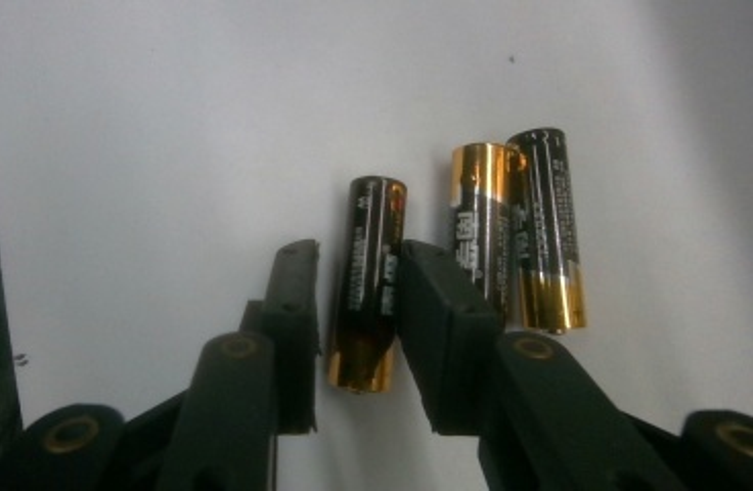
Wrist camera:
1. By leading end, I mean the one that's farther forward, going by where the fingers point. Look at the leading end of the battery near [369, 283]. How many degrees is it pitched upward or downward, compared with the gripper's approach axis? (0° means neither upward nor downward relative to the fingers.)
up by 67 degrees
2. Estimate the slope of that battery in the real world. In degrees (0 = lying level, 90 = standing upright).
1 degree
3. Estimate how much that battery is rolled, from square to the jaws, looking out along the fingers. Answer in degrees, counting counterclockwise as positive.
-8
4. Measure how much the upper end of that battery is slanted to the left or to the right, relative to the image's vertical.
right by 7 degrees
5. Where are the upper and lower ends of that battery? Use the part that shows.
[381, 178] and [356, 392]
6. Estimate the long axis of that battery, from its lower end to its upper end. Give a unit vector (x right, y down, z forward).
[0.12, -0.99, 0.12]
